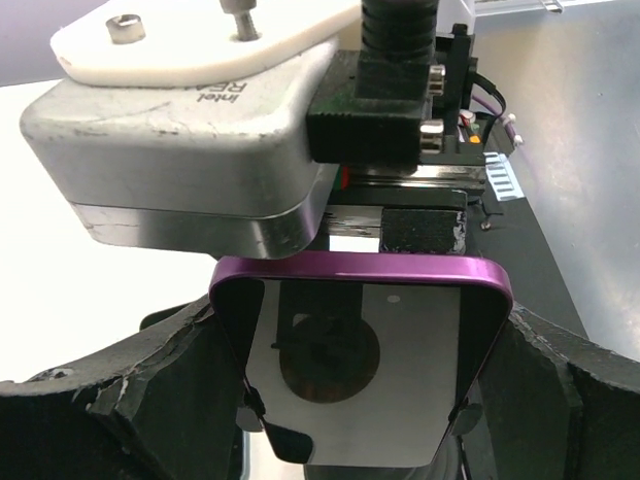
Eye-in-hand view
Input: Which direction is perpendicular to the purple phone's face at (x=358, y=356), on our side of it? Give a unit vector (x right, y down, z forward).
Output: (-0.12, 0.64, -0.76)
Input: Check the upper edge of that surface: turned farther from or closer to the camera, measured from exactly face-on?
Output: closer to the camera
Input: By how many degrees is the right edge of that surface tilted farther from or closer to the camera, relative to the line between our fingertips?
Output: closer to the camera by 2 deg
